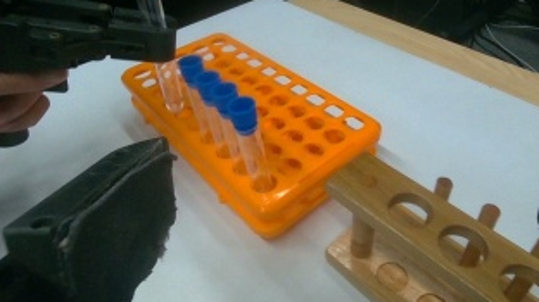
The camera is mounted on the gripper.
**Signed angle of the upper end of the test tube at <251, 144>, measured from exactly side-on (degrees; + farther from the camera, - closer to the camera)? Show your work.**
Ends: upper <238, 97>; lower <264, 192>
Axis, lower to upper (right, down, forward): (-0.16, -0.69, -0.71)
Result: -44

